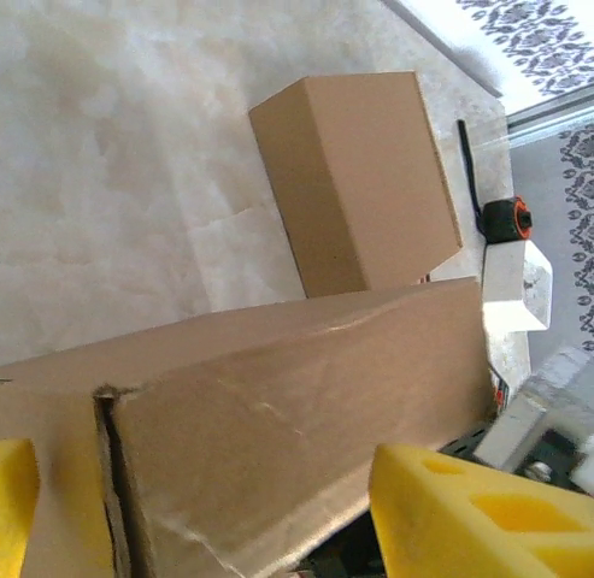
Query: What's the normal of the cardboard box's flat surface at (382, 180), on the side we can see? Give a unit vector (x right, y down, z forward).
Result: x=0.75, y=-0.12, z=-0.65
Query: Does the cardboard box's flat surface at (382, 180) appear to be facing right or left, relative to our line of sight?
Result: Right.
